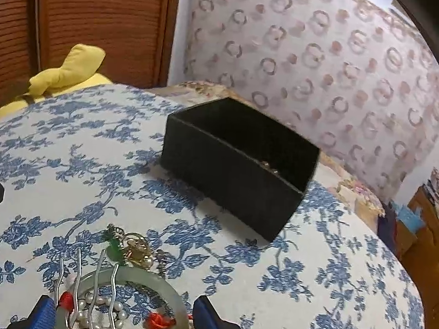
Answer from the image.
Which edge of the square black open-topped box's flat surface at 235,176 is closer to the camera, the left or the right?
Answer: the right edge
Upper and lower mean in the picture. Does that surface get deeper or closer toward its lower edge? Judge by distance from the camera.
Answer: deeper
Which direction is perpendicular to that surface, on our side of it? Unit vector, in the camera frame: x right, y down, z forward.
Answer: (-0.48, 0.36, -0.80)
